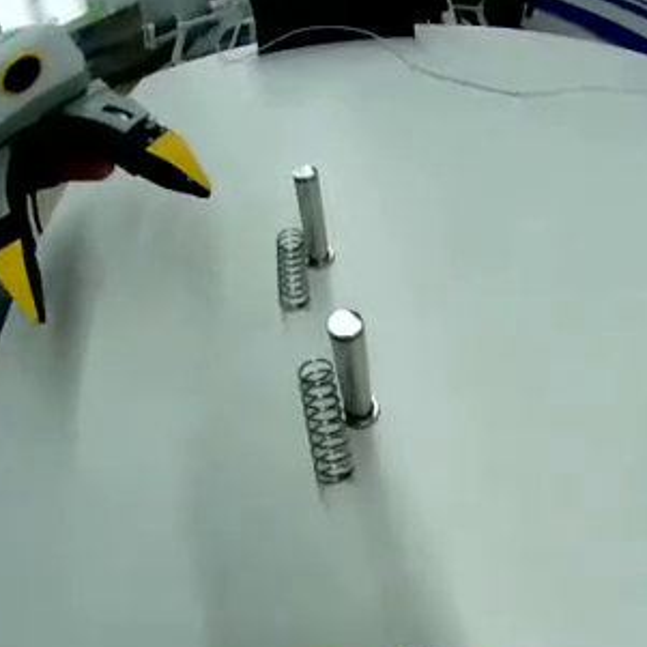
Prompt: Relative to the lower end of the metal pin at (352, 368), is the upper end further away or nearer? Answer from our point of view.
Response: Nearer.

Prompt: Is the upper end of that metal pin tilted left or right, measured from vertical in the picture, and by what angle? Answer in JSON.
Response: {"direction": "left", "degrees": 10}

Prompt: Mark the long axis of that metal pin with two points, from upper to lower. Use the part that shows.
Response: (341, 308) and (364, 427)

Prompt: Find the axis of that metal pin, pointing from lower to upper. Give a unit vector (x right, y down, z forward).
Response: (-0.16, -0.65, -0.74)

